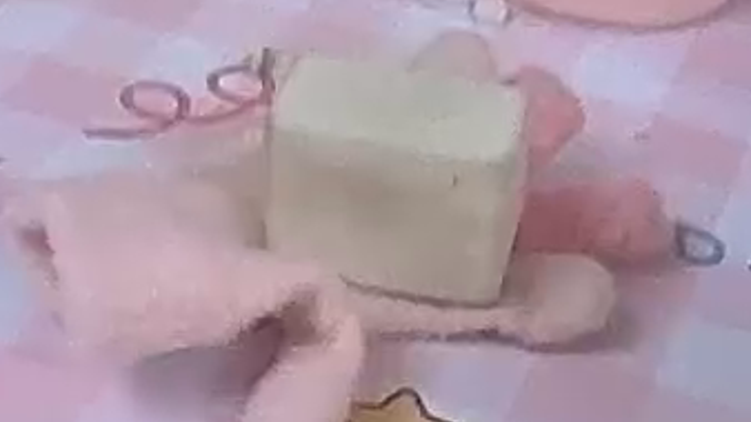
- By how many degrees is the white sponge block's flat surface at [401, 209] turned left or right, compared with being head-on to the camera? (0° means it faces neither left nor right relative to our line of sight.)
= 11° left.
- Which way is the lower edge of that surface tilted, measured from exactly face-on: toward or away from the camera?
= Away.
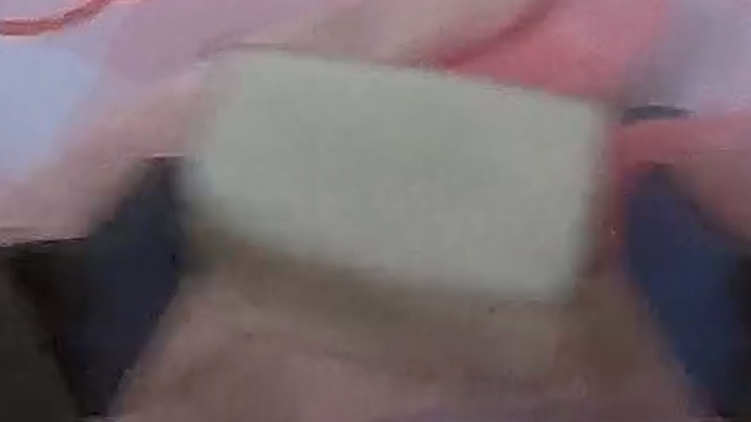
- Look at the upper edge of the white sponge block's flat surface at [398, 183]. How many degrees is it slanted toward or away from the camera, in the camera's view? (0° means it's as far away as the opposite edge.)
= 22° away.
